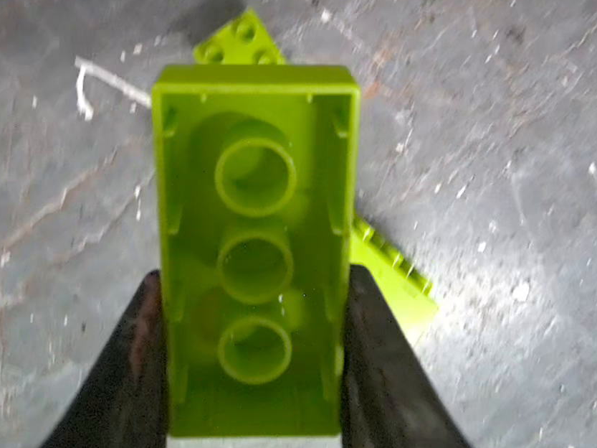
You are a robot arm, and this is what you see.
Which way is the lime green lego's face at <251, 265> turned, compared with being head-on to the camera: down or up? down
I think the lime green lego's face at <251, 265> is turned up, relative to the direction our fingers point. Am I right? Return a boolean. true
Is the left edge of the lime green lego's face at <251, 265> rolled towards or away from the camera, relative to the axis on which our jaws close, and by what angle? towards by 1°
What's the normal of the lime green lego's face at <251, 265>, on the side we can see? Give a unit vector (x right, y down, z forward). [0.11, 0.49, -0.87]
